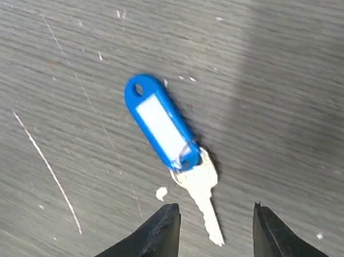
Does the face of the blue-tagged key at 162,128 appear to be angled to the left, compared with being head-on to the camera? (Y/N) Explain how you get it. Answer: Normal (right, down, forward): [-0.50, 0.30, -0.81]
Result: Y
